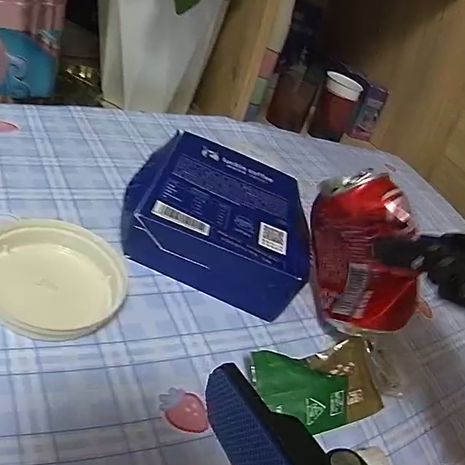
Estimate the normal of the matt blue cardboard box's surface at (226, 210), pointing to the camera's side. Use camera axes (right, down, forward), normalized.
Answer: x=0.41, y=-0.74, z=-0.53
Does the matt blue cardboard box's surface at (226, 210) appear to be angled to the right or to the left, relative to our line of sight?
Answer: right
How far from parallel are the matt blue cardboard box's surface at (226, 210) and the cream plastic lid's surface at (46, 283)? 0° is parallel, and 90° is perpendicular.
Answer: 3°
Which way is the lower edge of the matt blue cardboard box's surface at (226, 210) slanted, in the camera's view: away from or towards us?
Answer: towards
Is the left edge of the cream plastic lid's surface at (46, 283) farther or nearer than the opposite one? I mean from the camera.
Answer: nearer
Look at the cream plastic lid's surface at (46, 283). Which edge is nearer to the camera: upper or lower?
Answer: lower
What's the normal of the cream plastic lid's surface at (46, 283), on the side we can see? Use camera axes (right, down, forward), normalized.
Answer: x=0.36, y=-0.78, z=-0.51
